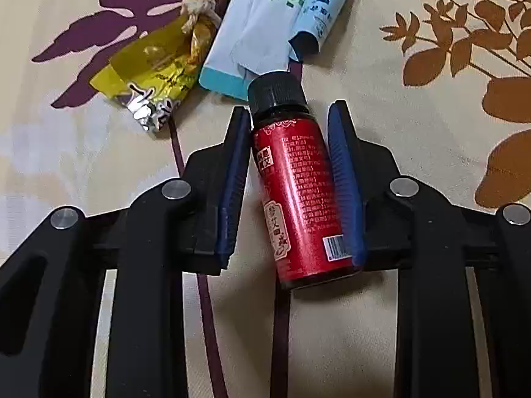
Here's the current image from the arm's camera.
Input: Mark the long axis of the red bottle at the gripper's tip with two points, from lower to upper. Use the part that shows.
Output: (x=315, y=284) and (x=275, y=72)
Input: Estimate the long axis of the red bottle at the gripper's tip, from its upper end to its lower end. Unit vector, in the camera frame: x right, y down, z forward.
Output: x=0.13, y=0.95, z=-0.28
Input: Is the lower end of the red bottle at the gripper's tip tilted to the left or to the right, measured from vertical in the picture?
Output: right
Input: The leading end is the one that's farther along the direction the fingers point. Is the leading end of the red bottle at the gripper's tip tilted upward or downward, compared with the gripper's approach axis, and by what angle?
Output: up by 32°
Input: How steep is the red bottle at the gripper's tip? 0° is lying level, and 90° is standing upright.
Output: 0°
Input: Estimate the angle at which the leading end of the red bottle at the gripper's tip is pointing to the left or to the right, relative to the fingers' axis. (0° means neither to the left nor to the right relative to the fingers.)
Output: left by 11°
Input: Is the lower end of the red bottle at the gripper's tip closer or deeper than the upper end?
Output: closer
